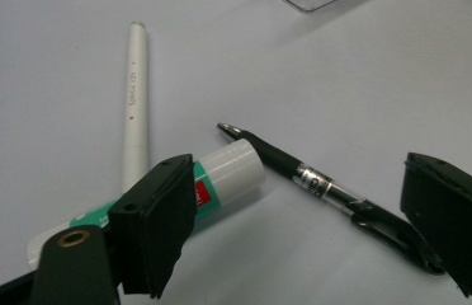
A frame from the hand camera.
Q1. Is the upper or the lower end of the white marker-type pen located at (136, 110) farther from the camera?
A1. Upper.

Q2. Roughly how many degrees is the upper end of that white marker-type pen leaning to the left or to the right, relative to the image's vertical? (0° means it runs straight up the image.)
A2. 1 degree right.

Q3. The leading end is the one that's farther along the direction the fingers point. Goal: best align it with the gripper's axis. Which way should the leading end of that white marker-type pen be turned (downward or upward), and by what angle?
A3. Turn it 41 degrees down.

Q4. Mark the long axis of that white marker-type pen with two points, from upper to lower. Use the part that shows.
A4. (138, 22) and (135, 193)

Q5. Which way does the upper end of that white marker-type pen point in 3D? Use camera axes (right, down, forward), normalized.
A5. (-0.17, -0.83, 0.54)

